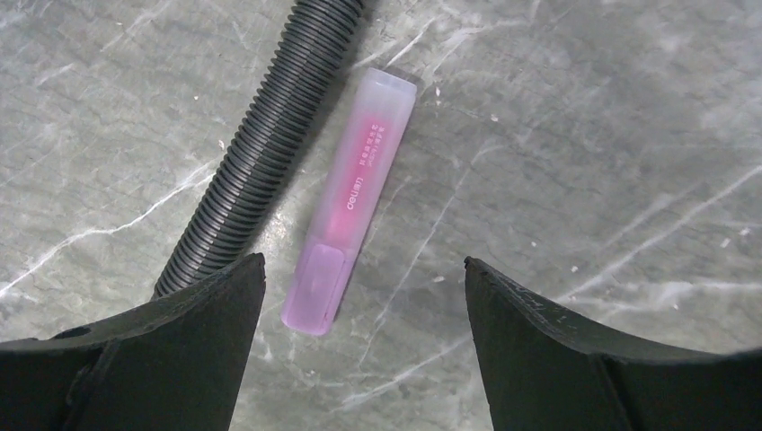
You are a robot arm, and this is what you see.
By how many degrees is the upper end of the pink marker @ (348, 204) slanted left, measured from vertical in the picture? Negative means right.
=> -21
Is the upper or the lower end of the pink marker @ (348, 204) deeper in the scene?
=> The lower end.
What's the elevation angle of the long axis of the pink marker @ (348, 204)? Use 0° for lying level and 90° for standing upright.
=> 3 degrees.
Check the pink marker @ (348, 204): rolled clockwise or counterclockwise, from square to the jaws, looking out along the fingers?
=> Clockwise.
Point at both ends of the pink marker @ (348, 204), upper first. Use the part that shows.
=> (396, 77) and (301, 331)
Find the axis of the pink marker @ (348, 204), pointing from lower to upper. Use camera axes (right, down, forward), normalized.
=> [0.36, -0.92, -0.15]
